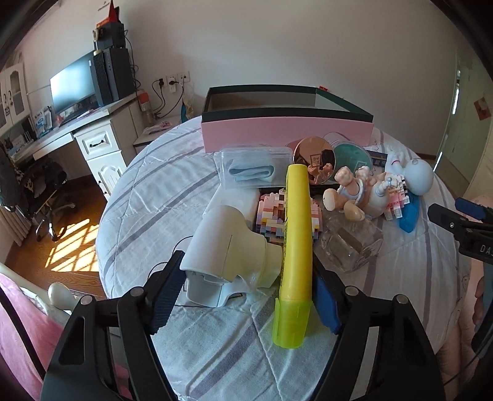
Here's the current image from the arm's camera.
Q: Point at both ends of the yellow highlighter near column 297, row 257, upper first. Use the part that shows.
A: column 298, row 164 and column 287, row 348
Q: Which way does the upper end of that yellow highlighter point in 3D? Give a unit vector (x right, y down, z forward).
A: x=0.14, y=-0.85, z=0.51
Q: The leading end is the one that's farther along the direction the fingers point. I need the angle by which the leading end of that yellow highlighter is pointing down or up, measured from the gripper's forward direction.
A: Up by 45°
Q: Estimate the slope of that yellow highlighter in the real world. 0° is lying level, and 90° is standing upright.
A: 16°
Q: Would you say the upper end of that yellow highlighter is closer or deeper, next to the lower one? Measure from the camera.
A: Deeper
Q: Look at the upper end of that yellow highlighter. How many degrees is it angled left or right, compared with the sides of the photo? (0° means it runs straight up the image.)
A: Right by 3°
